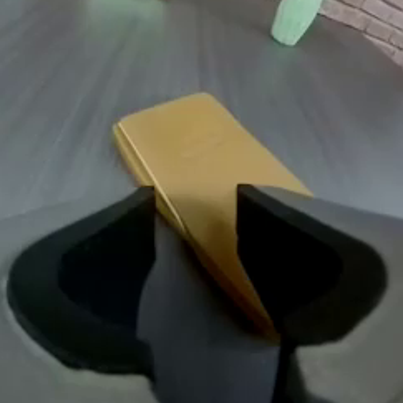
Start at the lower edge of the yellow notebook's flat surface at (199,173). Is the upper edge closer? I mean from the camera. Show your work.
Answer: Normal (right, down, forward): x=0.29, y=-0.40, z=-0.87
Result: No
